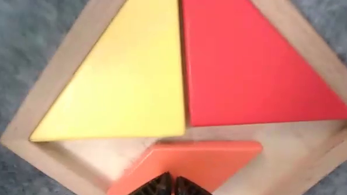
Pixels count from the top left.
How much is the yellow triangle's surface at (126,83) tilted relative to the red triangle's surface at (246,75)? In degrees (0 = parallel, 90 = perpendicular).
2°
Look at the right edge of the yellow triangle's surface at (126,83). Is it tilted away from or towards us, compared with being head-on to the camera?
Towards
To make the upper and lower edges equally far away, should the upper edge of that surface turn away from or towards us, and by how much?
Turn it 9° away from us
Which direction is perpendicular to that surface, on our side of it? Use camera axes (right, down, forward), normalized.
(-0.08, 0.19, -0.98)
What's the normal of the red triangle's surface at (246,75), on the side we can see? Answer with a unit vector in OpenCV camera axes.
(-0.05, 0.20, -0.98)
